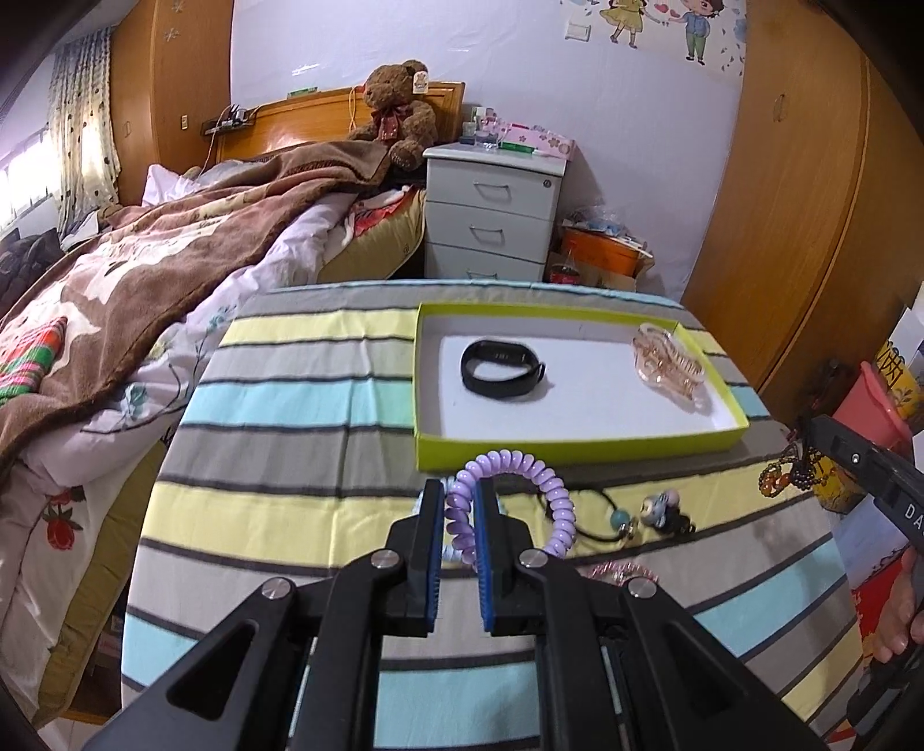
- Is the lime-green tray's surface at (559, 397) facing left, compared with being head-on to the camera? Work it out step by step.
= Normal (right, down, forward): [0.09, -0.73, -0.68]
Result: no
